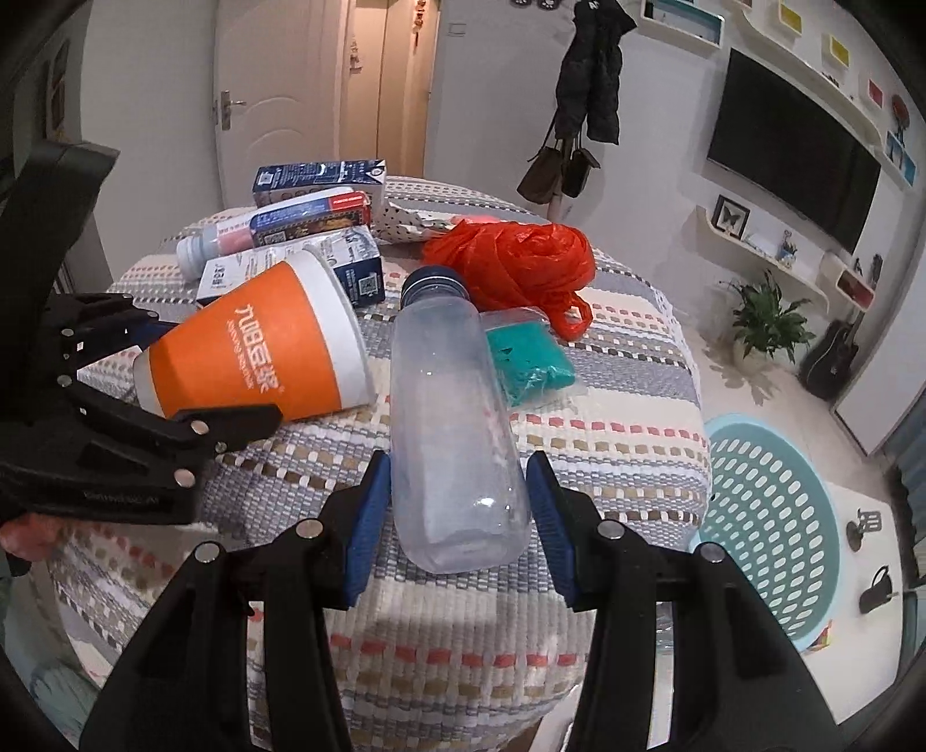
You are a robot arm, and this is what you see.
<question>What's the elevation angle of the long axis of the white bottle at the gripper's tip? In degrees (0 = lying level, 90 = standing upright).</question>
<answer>1 degree.</answer>
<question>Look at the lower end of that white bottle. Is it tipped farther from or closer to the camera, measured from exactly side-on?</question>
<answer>Closer.</answer>
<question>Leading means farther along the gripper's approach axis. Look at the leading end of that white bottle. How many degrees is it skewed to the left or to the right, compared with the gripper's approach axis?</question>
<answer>Left by 7 degrees.</answer>
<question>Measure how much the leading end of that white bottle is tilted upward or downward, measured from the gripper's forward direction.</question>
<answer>Up by 32 degrees.</answer>
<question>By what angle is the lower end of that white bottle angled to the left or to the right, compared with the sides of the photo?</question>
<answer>Right by 6 degrees.</answer>
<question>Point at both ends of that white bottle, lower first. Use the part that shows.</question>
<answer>[466, 571] and [432, 266]</answer>
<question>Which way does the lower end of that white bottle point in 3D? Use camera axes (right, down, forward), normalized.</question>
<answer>[0.11, 0.72, -0.68]</answer>
